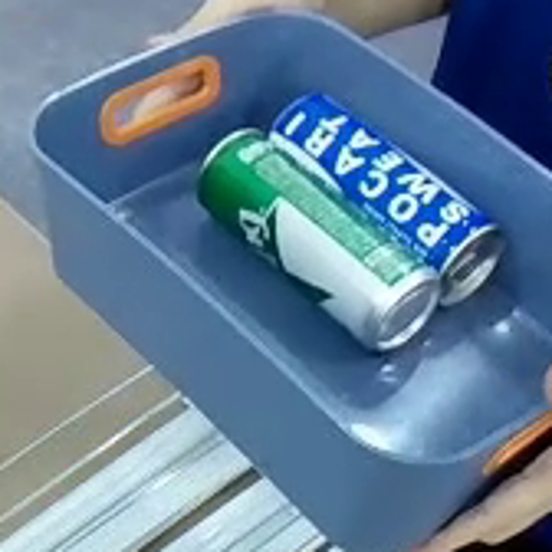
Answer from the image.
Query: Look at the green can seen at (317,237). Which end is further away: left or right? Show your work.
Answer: Ends: right (419,328); left (213,150)
Axis, left to right (right, down, forward): [0.65, 0.60, -0.46]
Result: left
